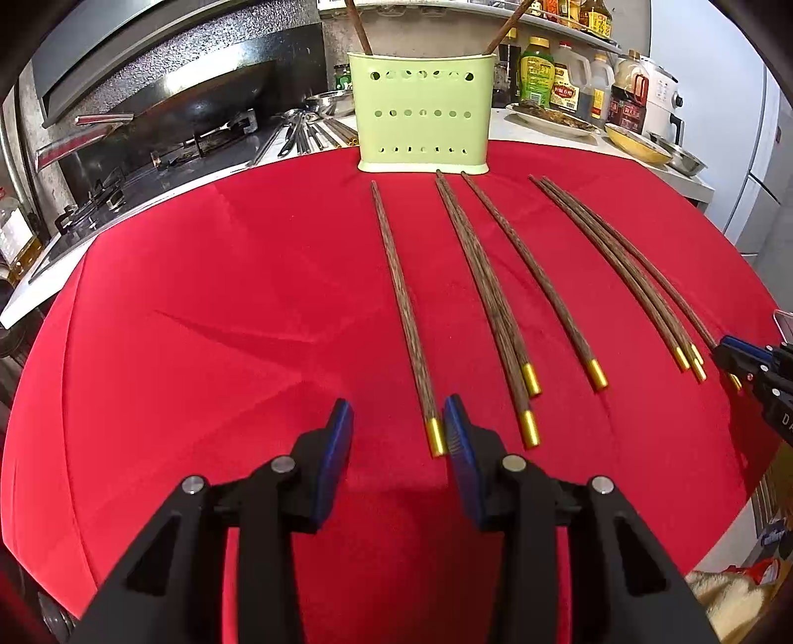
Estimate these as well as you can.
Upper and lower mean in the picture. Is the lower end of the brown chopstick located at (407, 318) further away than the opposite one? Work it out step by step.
Ends: lower (440, 456); upper (372, 181)
Axis, upper to lower (right, down, forward): (0.16, 0.76, -0.63)
Result: no
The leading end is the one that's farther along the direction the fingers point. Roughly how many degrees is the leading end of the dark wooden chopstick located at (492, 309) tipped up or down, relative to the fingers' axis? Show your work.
Ends: upper (436, 176); lower (533, 447)
Axis, lower to upper (right, down, forward): (-0.07, -0.77, 0.64)
Fingers: (-0.01, -0.23, 0.97)
Result: up by 37 deg
